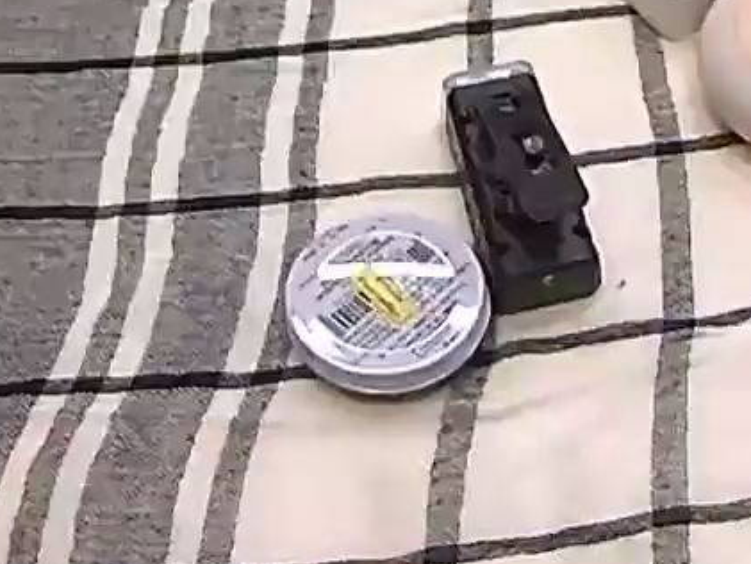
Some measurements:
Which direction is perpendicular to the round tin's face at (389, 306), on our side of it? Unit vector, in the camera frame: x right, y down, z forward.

(-0.10, -0.48, -0.87)

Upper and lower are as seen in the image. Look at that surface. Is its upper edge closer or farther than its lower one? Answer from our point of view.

farther

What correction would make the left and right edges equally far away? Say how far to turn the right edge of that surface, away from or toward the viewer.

turn it 6 deg away from the viewer

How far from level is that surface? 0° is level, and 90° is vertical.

0 deg

